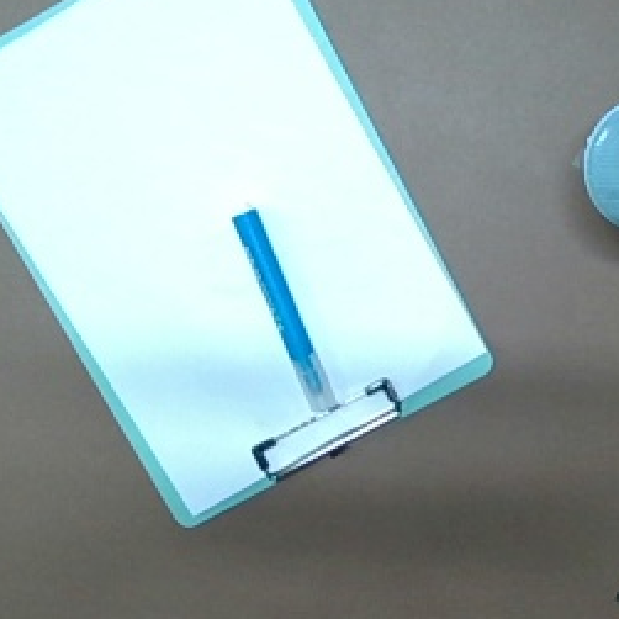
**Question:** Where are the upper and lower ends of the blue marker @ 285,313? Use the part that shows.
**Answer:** 244,212 and 326,412

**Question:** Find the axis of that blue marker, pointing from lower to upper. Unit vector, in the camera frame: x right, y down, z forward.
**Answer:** x=-0.37, y=-0.91, z=-0.20

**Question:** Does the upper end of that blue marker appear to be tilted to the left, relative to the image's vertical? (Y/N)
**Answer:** Y

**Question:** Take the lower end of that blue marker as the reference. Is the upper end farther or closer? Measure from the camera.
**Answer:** Closer

